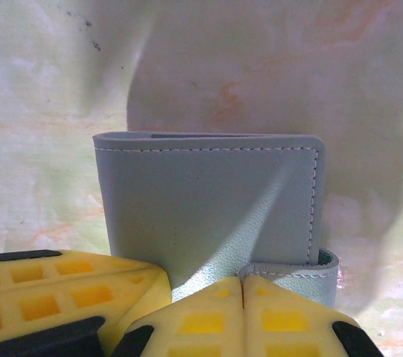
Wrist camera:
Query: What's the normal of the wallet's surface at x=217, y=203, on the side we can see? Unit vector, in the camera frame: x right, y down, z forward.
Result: [-0.21, 0.27, -0.94]
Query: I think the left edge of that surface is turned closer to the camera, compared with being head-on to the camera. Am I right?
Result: nope
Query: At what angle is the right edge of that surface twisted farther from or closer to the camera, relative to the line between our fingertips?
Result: 5 deg closer to the camera
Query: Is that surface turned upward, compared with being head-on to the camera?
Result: nope
